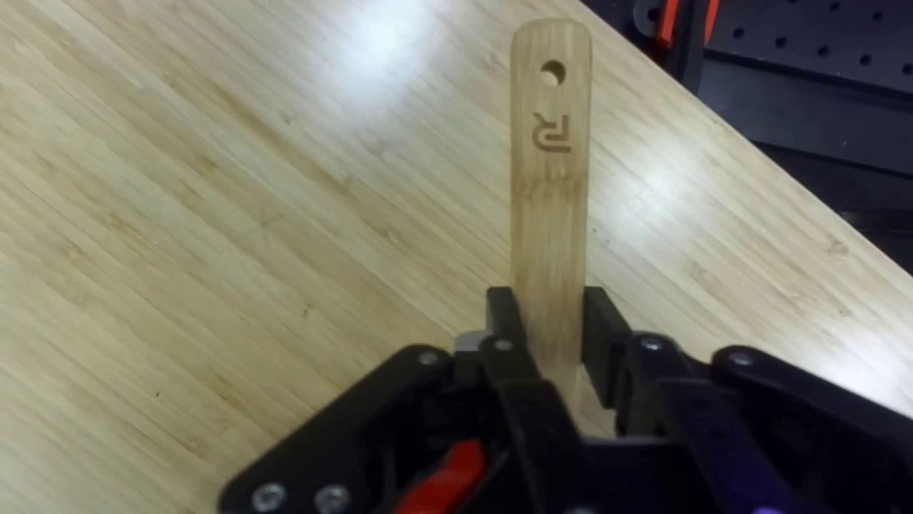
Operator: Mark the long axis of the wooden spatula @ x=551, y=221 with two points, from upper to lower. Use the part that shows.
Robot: x=549, y=19 and x=552, y=412
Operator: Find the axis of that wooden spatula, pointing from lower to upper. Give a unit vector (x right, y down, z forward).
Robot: (-0.04, -0.98, -0.17)
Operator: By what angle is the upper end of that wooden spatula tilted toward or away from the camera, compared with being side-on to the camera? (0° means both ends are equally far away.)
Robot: 7° toward
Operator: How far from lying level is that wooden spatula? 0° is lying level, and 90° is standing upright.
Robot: 5°
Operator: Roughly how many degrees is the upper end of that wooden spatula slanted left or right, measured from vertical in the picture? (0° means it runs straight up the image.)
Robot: 0°
